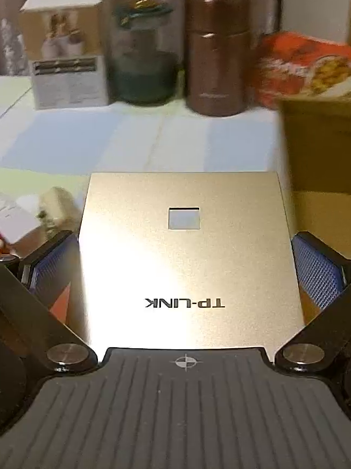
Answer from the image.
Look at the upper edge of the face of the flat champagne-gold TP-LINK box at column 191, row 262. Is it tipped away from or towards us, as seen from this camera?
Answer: Away
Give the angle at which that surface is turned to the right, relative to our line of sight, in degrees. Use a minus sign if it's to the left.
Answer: 0
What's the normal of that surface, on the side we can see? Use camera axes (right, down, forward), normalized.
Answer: (-0.03, -0.60, -0.80)
